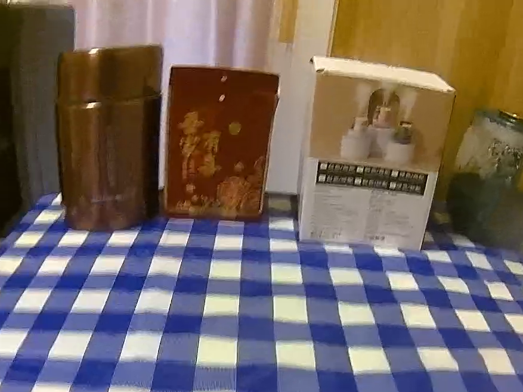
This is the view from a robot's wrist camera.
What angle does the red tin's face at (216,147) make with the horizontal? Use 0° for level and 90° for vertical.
90°
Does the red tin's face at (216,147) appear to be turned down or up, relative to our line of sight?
Down
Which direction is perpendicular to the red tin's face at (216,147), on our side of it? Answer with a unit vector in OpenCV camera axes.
(0.01, 0.36, -0.93)
